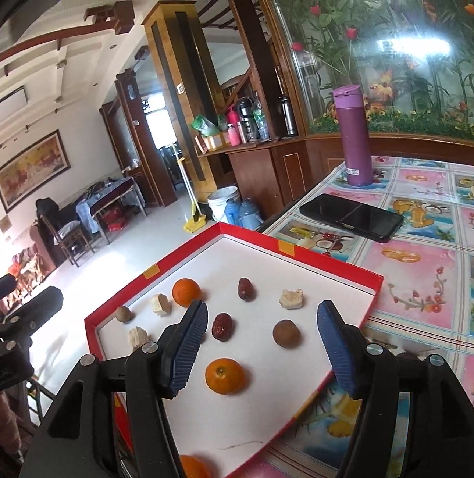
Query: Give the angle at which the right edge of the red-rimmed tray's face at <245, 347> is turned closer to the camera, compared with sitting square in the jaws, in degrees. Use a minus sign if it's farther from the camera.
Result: 12
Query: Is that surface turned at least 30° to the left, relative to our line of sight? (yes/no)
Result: No
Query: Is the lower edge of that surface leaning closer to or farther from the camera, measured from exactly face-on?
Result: Closer
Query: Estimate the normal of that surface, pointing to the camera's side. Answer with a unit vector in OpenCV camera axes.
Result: (-0.26, -0.82, -0.52)
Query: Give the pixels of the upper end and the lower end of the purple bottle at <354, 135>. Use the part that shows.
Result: <345, 85> and <360, 186>
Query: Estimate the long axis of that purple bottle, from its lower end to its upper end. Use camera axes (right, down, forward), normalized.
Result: (-0.30, -0.83, -0.47)
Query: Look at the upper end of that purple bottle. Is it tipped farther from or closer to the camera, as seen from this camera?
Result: Closer
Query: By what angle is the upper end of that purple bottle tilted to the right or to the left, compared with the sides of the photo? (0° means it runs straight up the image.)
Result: Left by 9°
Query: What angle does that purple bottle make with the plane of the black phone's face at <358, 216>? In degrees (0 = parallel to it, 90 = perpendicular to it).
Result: 87°
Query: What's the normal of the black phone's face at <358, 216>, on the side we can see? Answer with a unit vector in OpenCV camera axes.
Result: (-0.28, -0.80, -0.52)
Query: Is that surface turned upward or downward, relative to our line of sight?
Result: Up
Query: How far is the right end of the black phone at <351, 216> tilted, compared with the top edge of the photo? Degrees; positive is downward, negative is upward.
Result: 18
